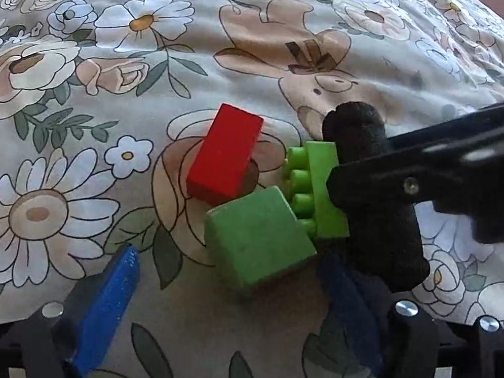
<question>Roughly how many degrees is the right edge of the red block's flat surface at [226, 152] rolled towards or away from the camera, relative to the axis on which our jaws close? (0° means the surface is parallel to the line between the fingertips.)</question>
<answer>Away by 4°.</answer>
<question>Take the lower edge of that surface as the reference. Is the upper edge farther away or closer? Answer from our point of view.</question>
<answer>Farther away.</answer>
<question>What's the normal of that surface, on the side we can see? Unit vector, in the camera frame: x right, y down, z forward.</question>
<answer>x=0.13, y=-0.35, z=-0.93</answer>
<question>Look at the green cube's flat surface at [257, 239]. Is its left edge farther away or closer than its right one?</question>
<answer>Closer.</answer>
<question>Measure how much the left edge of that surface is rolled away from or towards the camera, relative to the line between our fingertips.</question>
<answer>Towards by 3°.</answer>
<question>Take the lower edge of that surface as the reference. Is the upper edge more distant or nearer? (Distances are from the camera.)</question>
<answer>More distant.</answer>
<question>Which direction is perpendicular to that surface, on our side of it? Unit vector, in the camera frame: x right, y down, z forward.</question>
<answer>x=0.12, y=-0.47, z=-0.87</answer>
